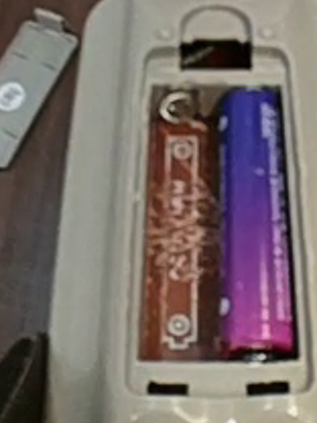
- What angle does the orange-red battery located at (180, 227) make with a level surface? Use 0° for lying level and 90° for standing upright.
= 7 degrees.
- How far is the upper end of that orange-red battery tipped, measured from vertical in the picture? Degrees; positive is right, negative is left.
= 1
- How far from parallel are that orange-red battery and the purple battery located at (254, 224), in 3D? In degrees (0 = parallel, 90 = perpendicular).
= 1 degree.
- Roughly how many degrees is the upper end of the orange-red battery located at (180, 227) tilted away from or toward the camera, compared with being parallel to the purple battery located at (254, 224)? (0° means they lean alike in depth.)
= Toward by 1 degree.
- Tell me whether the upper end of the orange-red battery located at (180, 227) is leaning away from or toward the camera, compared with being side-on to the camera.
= Away.
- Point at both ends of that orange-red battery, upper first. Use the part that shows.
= (183, 92) and (178, 361)
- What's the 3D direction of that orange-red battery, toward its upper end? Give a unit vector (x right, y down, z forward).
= x=0.04, y=-0.91, z=0.42
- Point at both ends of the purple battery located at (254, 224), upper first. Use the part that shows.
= (247, 89) and (261, 359)
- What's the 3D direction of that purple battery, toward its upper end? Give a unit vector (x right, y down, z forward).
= x=0.03, y=-0.90, z=0.44
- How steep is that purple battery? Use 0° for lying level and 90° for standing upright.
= 8 degrees.
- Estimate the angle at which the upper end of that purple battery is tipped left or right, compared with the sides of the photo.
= Left by 3 degrees.
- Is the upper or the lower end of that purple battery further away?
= Upper.
